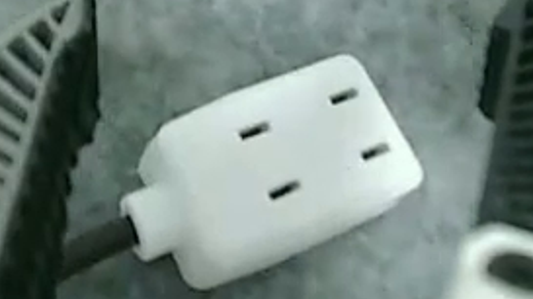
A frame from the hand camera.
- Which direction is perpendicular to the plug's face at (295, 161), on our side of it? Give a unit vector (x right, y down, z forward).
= x=0.32, y=-0.33, z=-0.89
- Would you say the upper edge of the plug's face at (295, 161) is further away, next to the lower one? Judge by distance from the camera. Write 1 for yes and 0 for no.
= 1
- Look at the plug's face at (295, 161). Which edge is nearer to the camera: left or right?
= left
